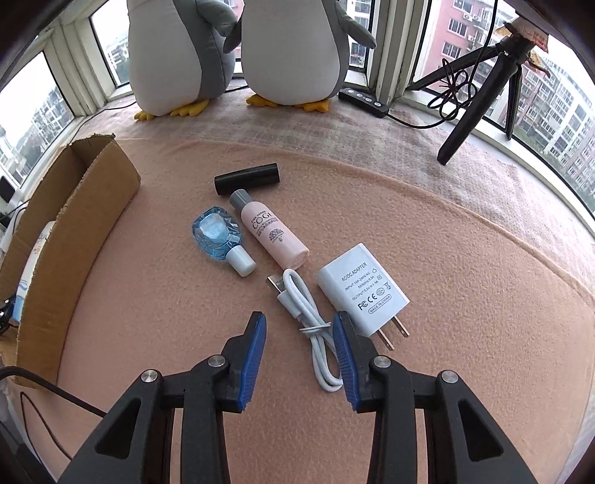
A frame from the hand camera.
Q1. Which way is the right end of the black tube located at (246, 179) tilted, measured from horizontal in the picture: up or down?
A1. up

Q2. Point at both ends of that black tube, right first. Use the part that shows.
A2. (278, 172) and (214, 186)

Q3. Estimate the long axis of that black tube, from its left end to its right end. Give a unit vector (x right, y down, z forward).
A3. x=0.98, y=-0.19, z=0.06

